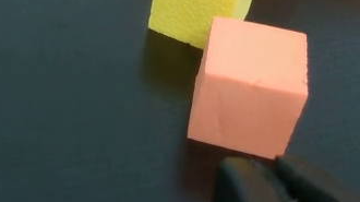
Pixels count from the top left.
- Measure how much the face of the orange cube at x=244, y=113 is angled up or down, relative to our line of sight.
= Down by 39 degrees
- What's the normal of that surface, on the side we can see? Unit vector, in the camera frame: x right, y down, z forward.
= x=-0.17, y=0.62, z=-0.77
